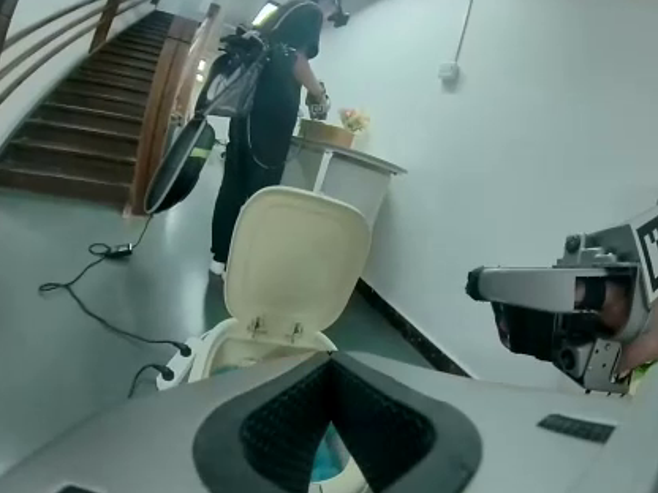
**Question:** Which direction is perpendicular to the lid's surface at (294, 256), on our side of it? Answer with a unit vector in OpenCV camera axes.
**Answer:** (0.17, 0.42, -0.89)

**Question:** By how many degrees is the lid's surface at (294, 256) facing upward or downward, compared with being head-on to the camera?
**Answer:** 27 deg downward

